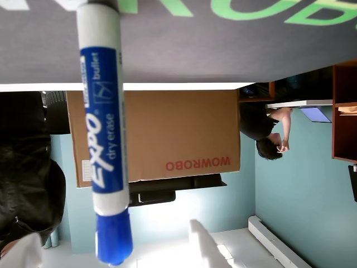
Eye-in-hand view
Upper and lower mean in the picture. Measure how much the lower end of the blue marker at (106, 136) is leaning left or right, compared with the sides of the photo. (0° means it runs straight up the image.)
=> 4 deg right
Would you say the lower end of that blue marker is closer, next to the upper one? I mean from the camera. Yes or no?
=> No
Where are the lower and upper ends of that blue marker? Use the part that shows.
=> (115, 265) and (96, 4)
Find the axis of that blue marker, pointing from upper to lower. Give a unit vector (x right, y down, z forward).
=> x=0.03, y=0.99, z=0.11
